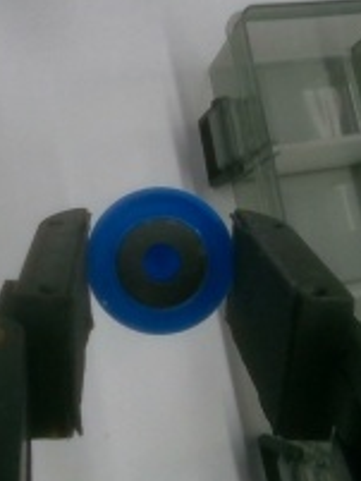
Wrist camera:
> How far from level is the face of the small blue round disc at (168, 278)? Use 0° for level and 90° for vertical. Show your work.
Normal (right, down, forward): x=0.02, y=0.22, z=-0.98
Up: x=0.26, y=-0.13, z=-0.96
Result: 24°
